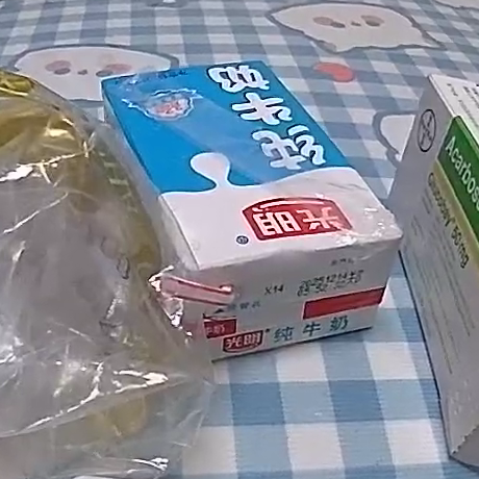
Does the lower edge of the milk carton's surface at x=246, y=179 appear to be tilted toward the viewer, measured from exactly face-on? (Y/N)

Y

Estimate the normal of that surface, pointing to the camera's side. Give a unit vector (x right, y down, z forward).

(0.07, -0.74, -0.67)

